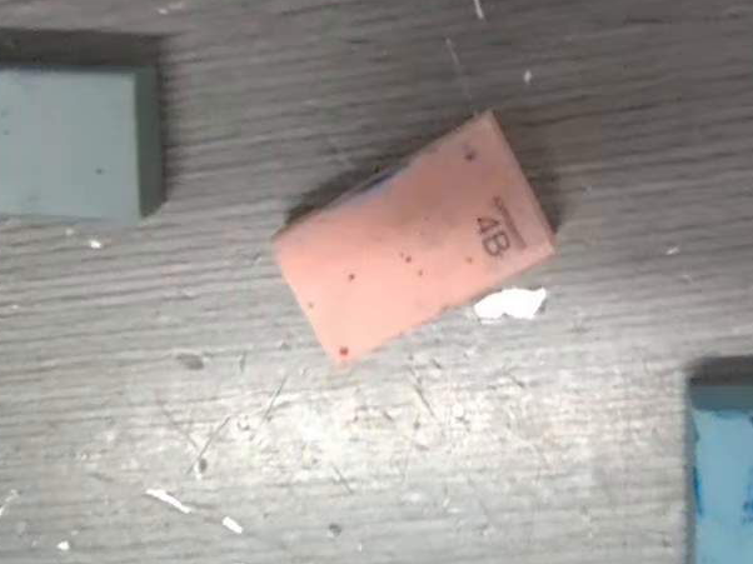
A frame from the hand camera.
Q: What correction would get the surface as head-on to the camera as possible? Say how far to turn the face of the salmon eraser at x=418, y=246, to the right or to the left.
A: turn it 10° right
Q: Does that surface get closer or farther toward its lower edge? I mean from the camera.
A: farther
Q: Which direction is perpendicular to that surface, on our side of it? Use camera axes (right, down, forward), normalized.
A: x=-0.21, y=0.35, z=-0.91
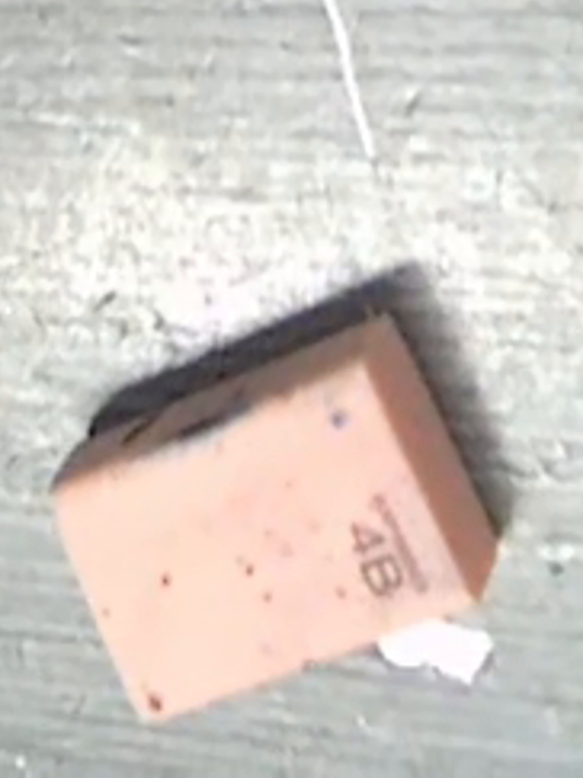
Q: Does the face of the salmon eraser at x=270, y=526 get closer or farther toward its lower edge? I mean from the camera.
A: farther
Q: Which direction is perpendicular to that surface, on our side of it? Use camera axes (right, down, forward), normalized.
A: x=-0.38, y=0.51, z=-0.77
